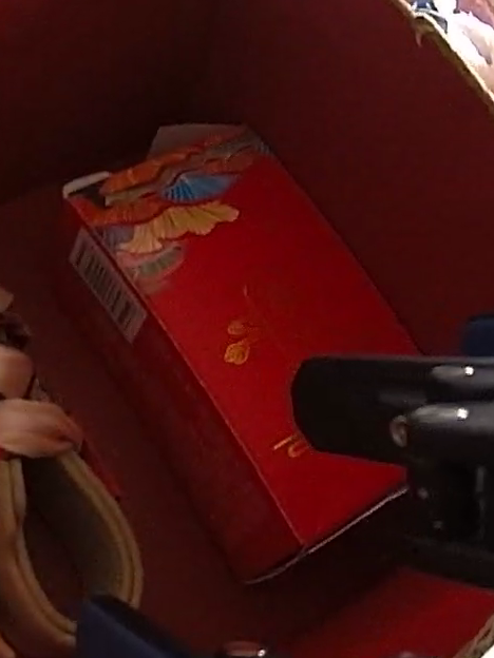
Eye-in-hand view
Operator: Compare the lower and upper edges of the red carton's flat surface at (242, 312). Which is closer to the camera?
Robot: lower
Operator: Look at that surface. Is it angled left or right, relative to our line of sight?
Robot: right
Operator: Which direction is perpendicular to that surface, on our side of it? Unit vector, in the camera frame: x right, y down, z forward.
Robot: [0.36, -0.48, -0.80]
